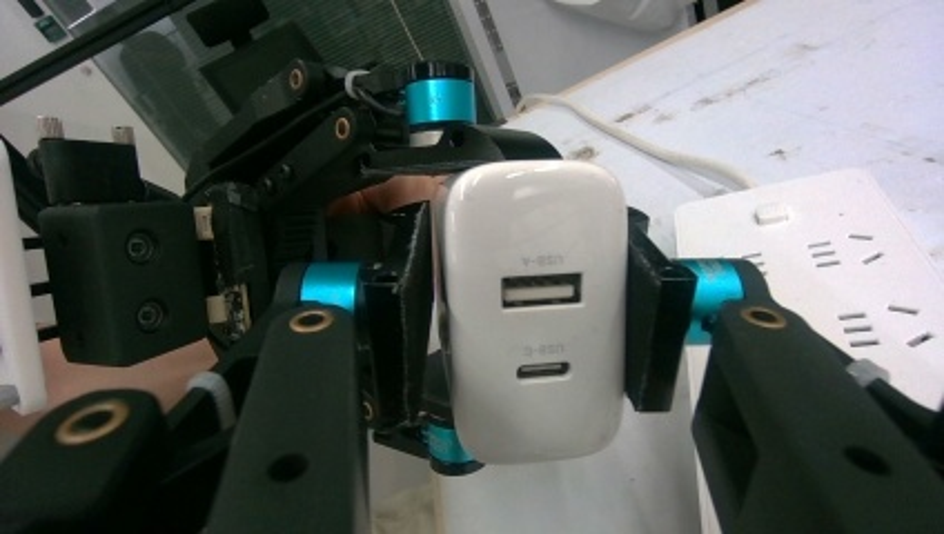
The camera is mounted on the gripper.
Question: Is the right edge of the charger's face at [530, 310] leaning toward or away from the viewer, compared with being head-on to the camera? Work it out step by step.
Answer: Normal (right, down, forward): [0.08, 0.13, -0.99]
Result: away

